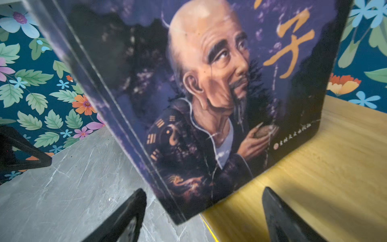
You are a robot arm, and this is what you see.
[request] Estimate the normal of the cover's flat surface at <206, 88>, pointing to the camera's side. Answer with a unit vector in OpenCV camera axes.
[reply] [0.27, 0.37, -0.89]
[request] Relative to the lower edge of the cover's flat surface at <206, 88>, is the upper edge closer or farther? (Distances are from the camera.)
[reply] Closer
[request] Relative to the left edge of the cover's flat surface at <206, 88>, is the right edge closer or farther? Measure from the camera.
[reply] Farther
